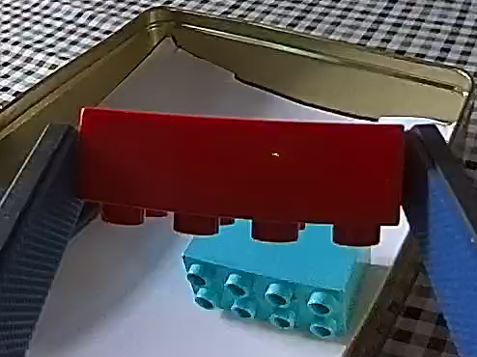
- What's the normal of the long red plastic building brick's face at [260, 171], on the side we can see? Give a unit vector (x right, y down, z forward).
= (-0.14, 0.03, -0.99)
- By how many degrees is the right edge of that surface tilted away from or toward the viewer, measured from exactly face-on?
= toward by 6 deg
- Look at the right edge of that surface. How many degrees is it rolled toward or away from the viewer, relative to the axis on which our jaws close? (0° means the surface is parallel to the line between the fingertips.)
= toward by 8 deg
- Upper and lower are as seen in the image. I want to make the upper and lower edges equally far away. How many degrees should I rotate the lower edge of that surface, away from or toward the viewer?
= turn it toward the viewer by 1 deg
